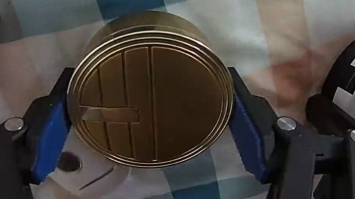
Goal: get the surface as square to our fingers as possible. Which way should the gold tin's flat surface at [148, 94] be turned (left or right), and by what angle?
0 deg

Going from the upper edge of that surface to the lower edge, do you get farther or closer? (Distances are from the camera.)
farther

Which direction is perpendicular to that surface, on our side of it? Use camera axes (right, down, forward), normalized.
(0.12, 0.44, -0.89)

